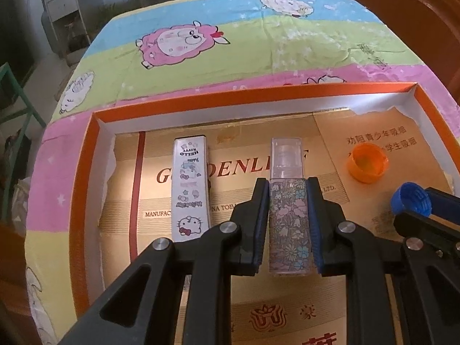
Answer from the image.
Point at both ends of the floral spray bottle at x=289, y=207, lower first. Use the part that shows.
x=291, y=276 and x=286, y=137
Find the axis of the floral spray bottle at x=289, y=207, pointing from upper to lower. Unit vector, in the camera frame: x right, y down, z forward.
x=-0.11, y=0.90, z=-0.42
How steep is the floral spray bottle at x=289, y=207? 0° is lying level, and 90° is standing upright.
1°
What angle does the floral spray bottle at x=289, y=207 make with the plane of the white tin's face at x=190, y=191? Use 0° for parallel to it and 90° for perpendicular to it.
4°
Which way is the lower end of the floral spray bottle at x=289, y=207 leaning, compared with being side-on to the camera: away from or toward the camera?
toward
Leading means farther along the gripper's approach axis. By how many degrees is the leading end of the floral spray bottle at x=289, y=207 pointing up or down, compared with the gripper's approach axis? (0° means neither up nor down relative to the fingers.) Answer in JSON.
{"direction": "up", "degrees": 37}
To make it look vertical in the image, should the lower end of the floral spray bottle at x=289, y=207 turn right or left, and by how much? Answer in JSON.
{"turn": "left", "degrees": 2}
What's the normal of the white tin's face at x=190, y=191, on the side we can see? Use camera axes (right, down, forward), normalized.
x=-0.09, y=-0.49, z=-0.87
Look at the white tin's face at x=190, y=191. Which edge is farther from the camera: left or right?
the left edge
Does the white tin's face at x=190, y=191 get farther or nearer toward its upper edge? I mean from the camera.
farther
